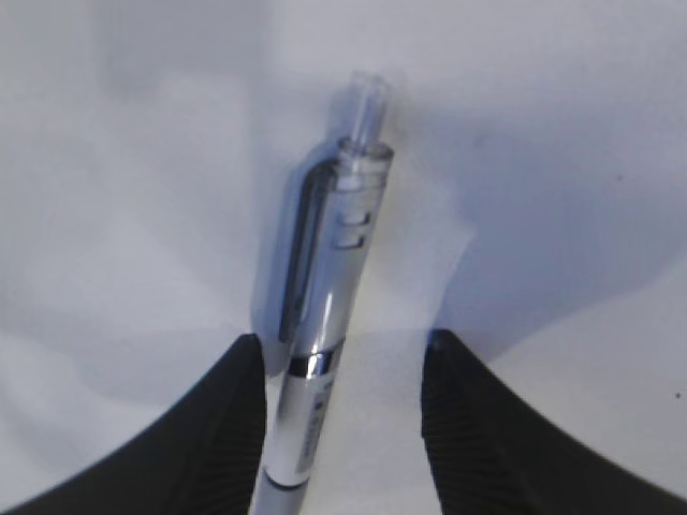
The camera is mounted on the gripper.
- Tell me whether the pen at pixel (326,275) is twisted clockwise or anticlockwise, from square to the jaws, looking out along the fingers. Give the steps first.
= Ends: upper (369,75); lower (281,490)
Axis, lower to upper (right, down, forward): (0.20, -0.90, -0.39)
Fingers: (-0.02, -0.45, 0.89)
Result: clockwise
